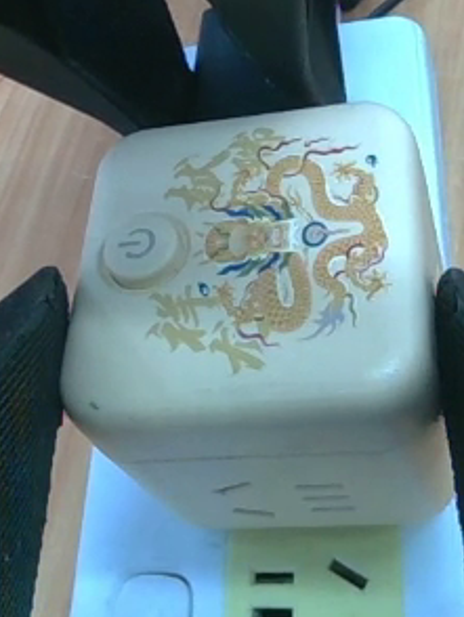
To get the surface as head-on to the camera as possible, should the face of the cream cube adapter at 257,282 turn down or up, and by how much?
Turn it 29° down.

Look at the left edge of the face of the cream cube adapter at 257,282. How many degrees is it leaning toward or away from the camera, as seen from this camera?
16° away.

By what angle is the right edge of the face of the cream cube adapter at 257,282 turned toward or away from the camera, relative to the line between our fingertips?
14° toward.

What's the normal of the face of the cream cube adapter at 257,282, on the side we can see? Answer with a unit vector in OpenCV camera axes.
[-0.27, -0.44, -0.86]

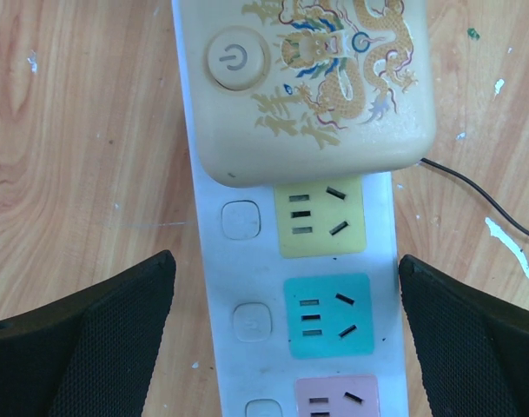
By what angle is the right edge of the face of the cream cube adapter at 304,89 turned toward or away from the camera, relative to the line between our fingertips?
3° toward.

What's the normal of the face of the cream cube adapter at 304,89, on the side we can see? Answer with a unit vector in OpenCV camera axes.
[-0.12, 0.09, -0.99]

